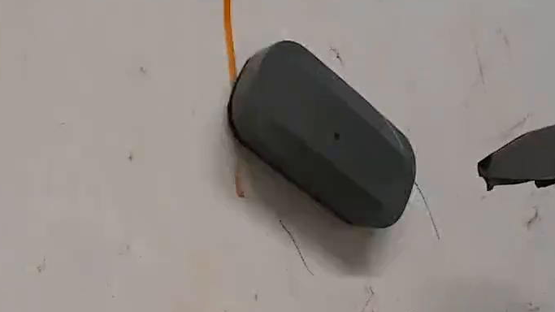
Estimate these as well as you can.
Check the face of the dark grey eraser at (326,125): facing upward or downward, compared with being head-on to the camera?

Up

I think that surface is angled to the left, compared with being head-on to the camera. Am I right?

No

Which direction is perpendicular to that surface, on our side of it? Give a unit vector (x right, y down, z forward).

(0.66, -0.13, -0.74)

